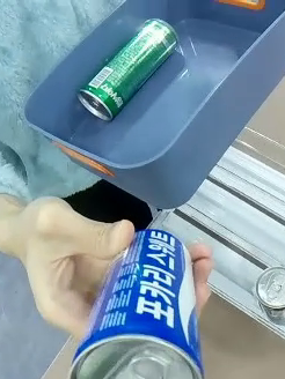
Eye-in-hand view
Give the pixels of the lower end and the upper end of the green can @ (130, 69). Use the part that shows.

(91, 113) and (171, 26)

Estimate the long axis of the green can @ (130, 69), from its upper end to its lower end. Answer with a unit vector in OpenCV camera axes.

x=-0.59, y=0.78, z=-0.21

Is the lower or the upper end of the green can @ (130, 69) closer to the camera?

Lower.

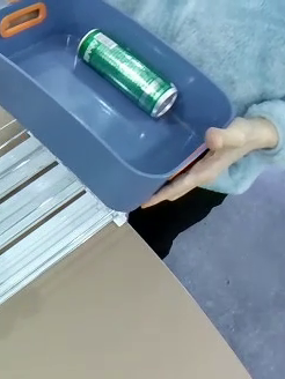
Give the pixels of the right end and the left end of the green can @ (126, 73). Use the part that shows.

(170, 108) and (81, 40)

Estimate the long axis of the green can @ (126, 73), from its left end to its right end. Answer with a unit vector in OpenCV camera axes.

x=0.71, y=0.69, z=-0.15

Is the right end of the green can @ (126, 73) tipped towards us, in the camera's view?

Yes.

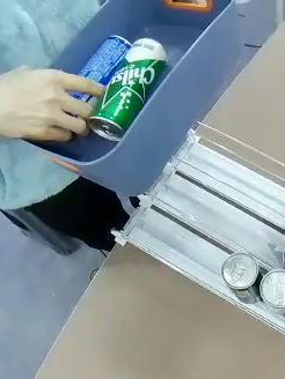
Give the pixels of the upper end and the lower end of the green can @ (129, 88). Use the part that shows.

(158, 42) and (102, 136)

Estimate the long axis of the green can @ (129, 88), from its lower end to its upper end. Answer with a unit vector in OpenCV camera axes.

x=0.42, y=-0.88, z=0.24

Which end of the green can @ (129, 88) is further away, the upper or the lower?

Upper.

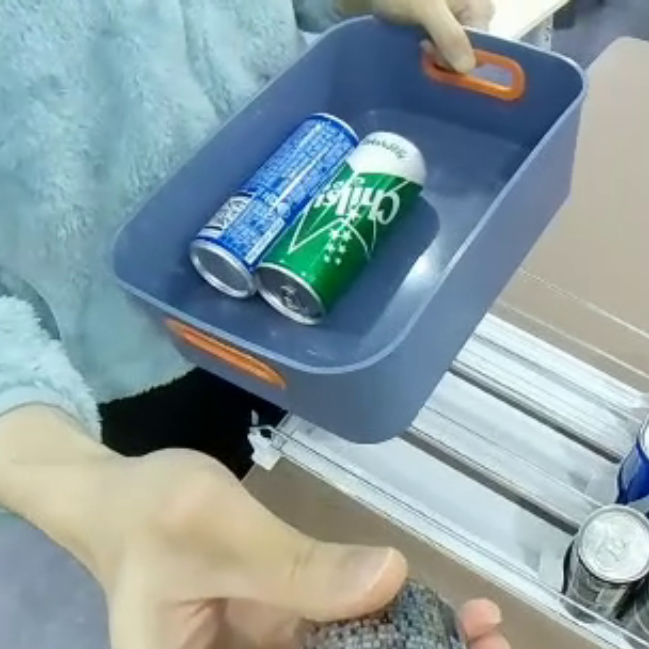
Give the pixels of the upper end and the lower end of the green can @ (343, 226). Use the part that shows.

(413, 144) and (276, 309)

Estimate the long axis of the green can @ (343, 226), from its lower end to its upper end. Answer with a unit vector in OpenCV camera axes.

x=0.55, y=-0.74, z=0.39

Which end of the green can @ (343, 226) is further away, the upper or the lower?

Upper.

